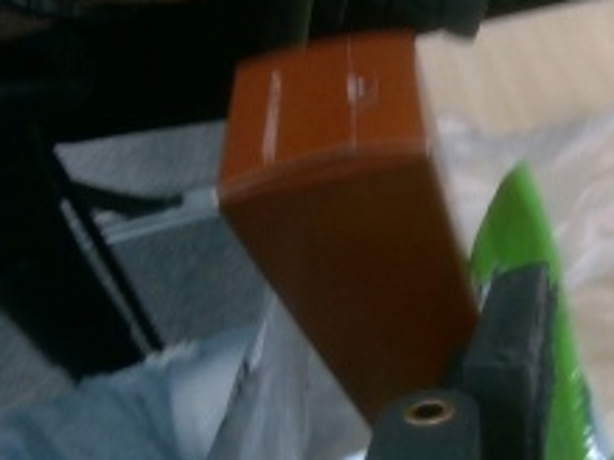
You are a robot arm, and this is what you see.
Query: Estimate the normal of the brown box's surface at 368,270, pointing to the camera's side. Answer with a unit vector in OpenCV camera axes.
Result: x=-0.05, y=0.68, z=-0.73
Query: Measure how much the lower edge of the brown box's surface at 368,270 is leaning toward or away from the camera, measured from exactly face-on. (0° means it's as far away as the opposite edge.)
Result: away by 46°
